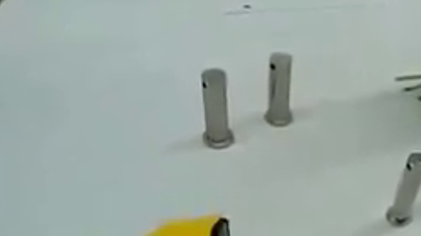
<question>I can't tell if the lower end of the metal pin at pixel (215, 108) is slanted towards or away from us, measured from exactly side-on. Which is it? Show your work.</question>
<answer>Ends: lower (218, 148); upper (213, 69)
Axis, upper to lower (right, down, forward): [0.06, 0.78, 0.62]
Result: Away from us</answer>
